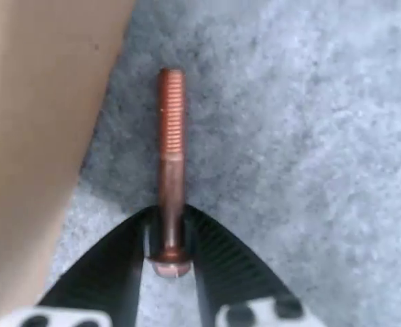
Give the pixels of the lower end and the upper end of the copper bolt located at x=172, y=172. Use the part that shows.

x=173, y=276 and x=171, y=69

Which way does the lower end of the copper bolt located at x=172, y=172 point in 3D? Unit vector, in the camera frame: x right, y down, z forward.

(-0.01, 0.98, 0.20)

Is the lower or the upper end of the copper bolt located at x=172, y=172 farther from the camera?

Lower

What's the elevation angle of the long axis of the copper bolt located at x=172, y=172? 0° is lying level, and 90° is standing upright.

8 degrees

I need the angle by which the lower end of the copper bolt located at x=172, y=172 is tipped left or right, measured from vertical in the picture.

0 degrees

